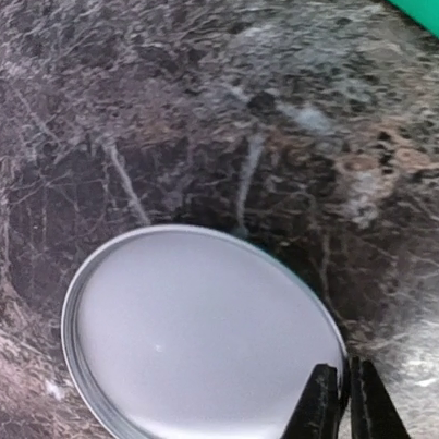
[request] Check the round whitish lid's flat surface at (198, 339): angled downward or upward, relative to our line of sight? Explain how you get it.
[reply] Normal (right, down, forward): (-0.27, 0.13, -0.95)
Result: downward
